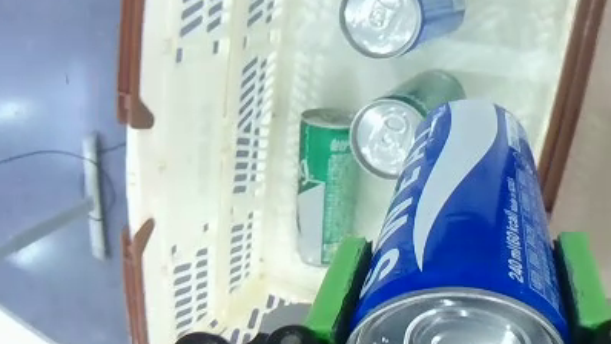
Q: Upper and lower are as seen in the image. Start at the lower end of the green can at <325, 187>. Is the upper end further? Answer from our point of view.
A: no
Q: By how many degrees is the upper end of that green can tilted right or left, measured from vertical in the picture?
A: 4 degrees right
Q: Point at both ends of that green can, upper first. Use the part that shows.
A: <332, 109> and <319, 265>
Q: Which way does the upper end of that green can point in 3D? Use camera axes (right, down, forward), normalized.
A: x=0.07, y=-0.93, z=-0.36
